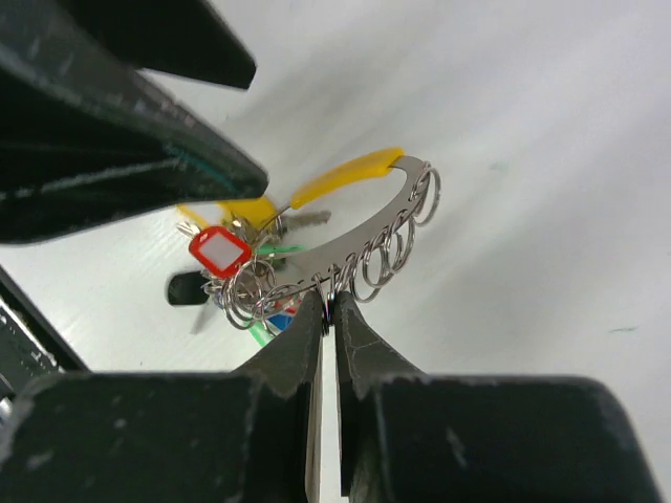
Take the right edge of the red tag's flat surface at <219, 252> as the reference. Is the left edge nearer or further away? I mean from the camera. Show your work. Normal (right, down, forward): (-0.21, -0.57, -0.79)
Result: further away
